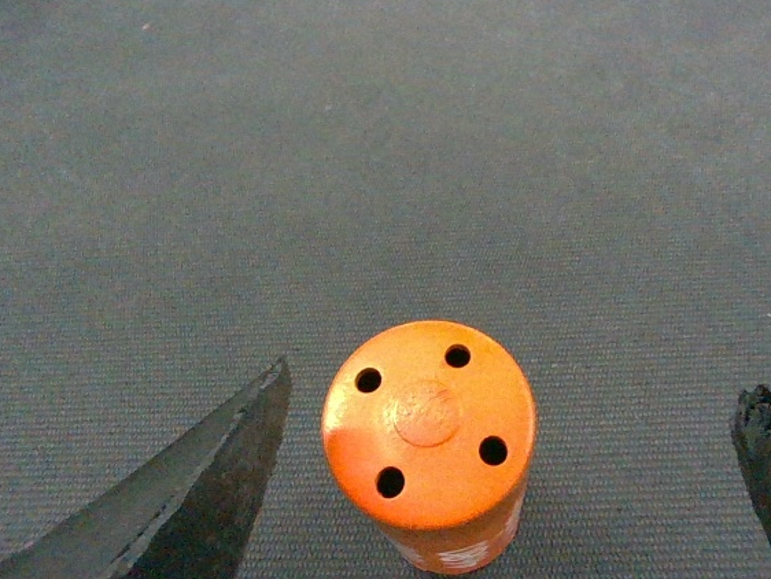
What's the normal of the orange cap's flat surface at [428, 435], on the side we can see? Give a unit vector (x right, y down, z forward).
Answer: (-0.12, -0.59, -0.80)
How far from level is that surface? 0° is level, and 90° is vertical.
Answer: 2 degrees
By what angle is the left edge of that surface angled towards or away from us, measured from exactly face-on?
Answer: Away by 3 degrees
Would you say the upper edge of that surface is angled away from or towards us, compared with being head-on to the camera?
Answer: Away
